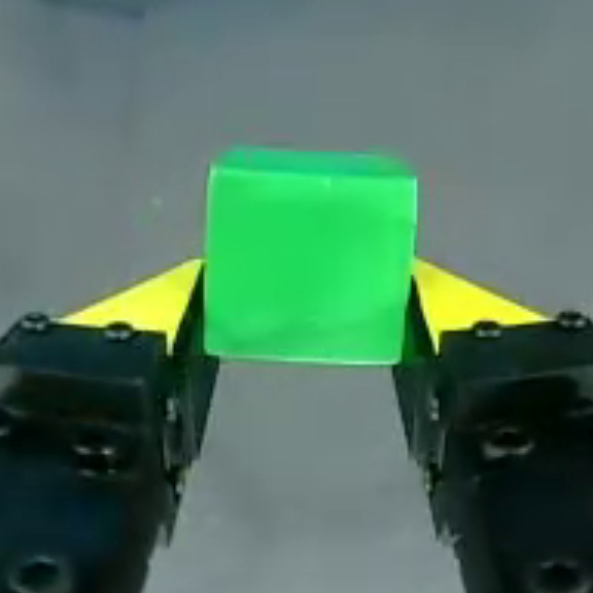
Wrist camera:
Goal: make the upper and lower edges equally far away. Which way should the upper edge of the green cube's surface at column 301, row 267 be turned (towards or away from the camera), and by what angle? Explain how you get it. Normal (right, down, forward): [0.02, 0.27, -0.96]
Result: turn it away from the camera by 13 deg
